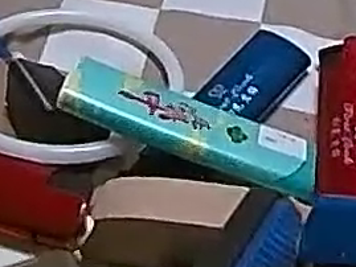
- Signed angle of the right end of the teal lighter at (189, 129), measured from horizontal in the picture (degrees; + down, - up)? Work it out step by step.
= Ends: right (317, 177); left (64, 77)
Result: 21
